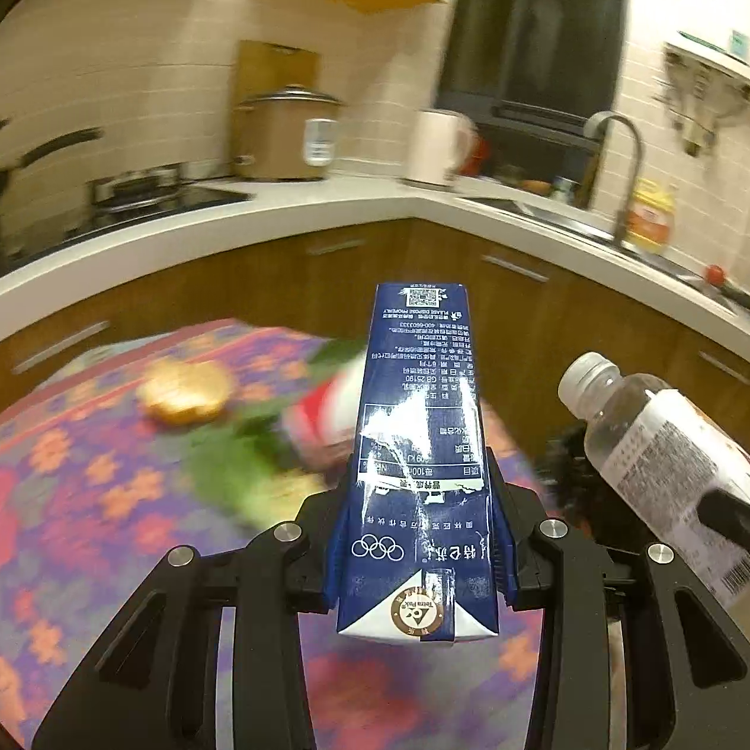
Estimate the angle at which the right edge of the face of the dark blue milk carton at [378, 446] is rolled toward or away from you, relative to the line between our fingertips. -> 1 degree away from me
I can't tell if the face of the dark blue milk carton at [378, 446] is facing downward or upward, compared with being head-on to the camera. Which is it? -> upward
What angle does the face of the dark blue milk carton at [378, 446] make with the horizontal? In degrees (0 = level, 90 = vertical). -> 15 degrees
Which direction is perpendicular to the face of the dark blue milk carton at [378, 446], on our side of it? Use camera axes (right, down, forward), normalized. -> (-0.07, -0.63, -0.78)
